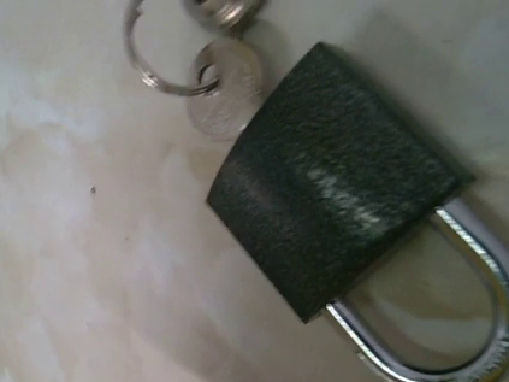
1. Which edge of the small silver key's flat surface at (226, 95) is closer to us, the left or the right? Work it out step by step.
Normal (right, down, forward): x=-0.55, y=0.10, z=-0.83
Result: right
